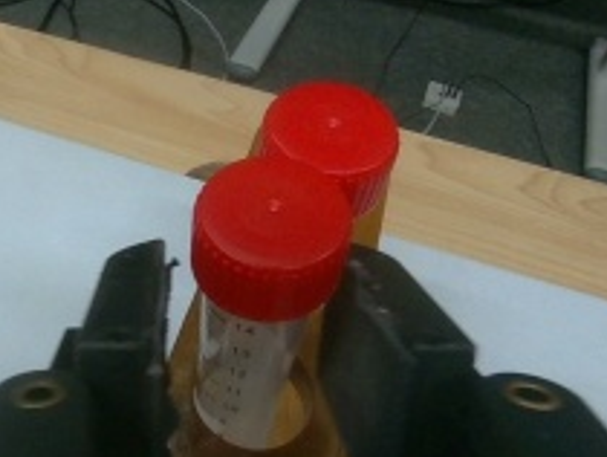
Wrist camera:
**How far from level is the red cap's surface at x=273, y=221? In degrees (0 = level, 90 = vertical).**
5 deg

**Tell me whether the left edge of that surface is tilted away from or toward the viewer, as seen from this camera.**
toward

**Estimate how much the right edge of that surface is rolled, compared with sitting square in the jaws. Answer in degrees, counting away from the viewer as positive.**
1

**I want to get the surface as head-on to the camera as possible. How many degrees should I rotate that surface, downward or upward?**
turn it 37 deg down

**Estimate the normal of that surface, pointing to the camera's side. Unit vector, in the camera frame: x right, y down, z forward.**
[0.17, -0.59, -0.79]

